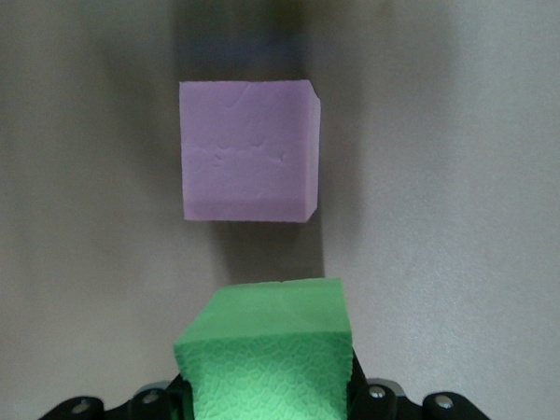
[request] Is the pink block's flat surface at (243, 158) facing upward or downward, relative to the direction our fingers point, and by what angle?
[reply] Down by 2 degrees
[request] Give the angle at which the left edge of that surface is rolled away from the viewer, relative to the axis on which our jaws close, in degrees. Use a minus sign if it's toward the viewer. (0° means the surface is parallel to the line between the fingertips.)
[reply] 6
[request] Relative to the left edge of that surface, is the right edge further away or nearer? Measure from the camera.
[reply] Nearer
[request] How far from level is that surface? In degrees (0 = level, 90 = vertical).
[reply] 3 degrees
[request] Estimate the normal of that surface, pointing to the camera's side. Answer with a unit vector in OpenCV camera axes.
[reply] (-0.15, 0.10, -0.98)
